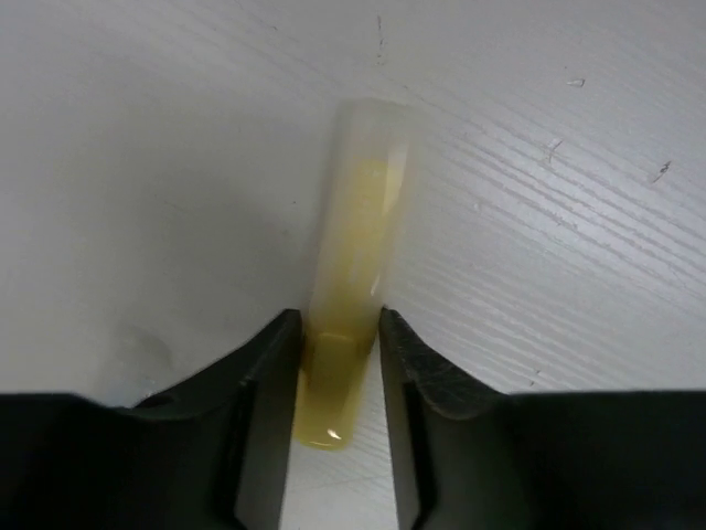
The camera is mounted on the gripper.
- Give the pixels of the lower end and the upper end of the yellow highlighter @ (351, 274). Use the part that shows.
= (314, 446) and (389, 103)
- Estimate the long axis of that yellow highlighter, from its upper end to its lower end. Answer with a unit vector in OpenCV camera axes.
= [-0.21, 0.98, 0.05]
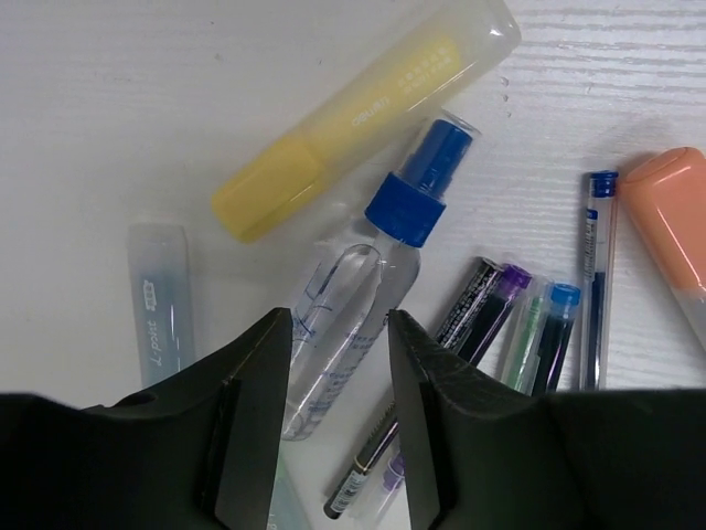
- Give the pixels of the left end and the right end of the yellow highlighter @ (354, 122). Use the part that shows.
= (223, 224) and (506, 5)
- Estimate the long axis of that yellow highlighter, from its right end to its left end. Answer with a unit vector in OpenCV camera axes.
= [-0.80, 0.58, 0.13]
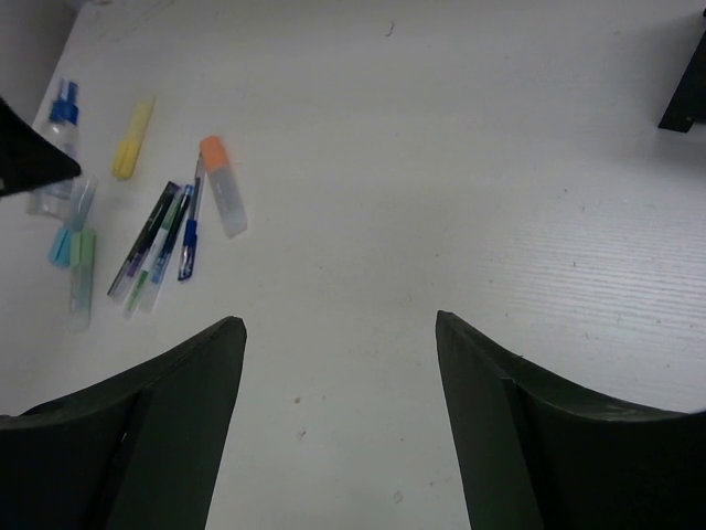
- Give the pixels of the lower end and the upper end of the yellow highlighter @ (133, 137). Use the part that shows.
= (117, 179) and (149, 96)
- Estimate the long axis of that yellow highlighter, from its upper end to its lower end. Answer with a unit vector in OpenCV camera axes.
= [-0.12, 0.92, -0.38]
